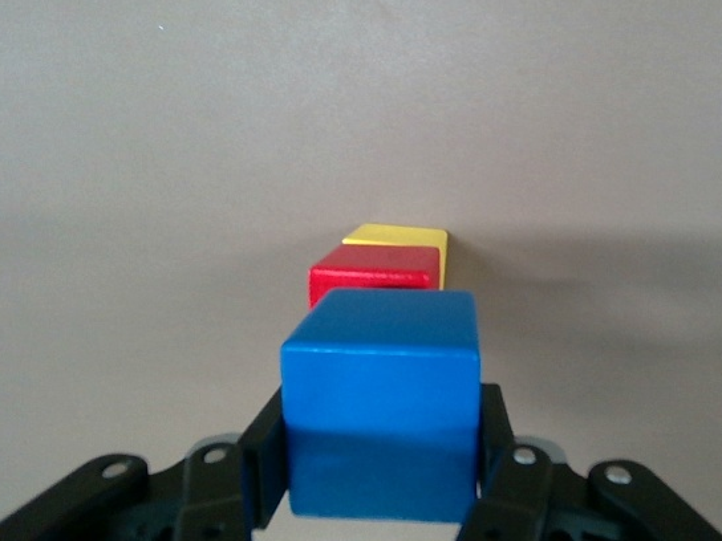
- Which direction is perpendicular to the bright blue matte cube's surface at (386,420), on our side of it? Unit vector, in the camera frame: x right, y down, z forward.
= x=-0.14, y=0.24, z=-0.96
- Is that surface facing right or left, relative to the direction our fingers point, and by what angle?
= Left by 1 deg
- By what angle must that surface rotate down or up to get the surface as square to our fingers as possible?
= Turn it up by 2 deg
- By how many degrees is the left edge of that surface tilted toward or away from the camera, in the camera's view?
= Away by 5 deg
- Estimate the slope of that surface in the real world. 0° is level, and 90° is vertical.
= 5 deg
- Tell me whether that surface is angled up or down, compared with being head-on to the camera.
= Down
